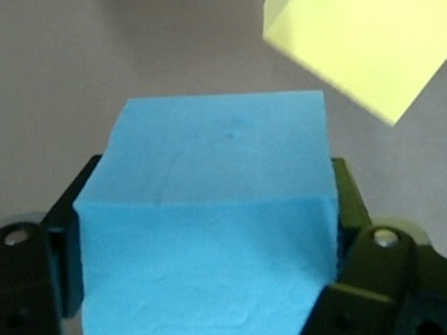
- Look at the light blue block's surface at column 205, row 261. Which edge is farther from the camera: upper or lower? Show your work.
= Normal (right, down, forward): [-0.09, 0.40, -0.91]
Result: Lower
